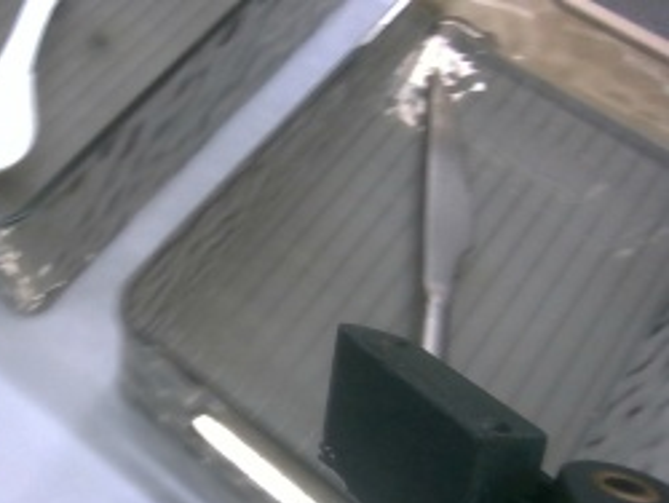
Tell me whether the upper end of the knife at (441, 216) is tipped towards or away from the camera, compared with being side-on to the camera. away
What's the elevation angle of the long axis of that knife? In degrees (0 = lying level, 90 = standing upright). 2°
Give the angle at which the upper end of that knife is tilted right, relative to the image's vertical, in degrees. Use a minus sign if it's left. 0
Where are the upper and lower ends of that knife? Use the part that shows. (441, 69) and (440, 354)
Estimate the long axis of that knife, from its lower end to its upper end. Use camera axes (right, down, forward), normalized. [0.05, -0.86, 0.52]
